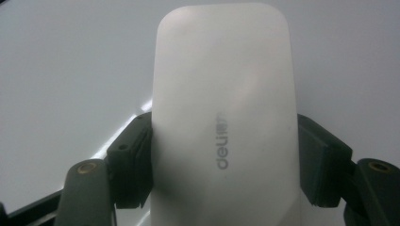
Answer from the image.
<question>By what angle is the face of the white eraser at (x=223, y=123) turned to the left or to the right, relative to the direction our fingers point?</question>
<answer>3 degrees to the left</answer>
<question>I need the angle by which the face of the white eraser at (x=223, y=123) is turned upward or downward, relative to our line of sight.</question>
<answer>6 degrees upward</answer>
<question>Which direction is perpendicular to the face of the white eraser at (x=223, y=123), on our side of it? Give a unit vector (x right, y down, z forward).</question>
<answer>(-0.05, -0.16, -0.99)</answer>
